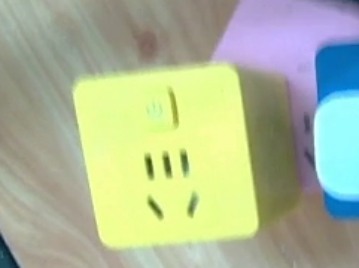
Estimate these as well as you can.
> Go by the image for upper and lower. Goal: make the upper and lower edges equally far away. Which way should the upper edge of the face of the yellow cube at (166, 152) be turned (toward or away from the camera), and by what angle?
Turn it away from the camera by 4°.
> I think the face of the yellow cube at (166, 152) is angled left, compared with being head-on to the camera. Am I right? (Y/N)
Y
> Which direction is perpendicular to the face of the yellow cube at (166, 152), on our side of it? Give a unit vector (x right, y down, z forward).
x=-0.40, y=0.03, z=-0.92
